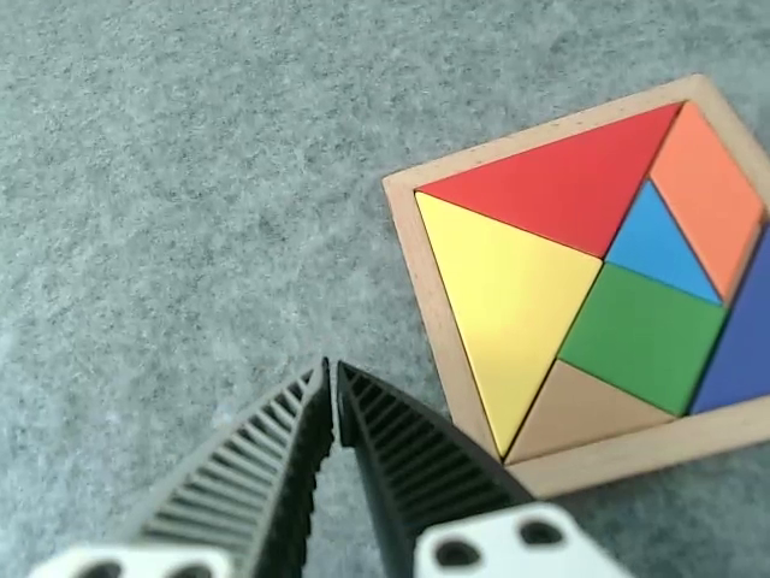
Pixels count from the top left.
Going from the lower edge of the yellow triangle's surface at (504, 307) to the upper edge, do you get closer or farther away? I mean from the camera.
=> farther away
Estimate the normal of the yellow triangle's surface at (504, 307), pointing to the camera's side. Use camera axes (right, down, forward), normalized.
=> x=-0.23, y=-0.41, z=-0.89
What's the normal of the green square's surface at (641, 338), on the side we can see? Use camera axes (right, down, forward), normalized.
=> x=-0.21, y=-0.42, z=-0.89
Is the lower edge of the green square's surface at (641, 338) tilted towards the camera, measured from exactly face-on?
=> yes
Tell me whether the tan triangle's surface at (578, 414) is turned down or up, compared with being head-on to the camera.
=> up
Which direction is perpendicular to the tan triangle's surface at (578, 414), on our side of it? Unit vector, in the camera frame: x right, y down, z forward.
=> x=-0.21, y=-0.40, z=-0.89
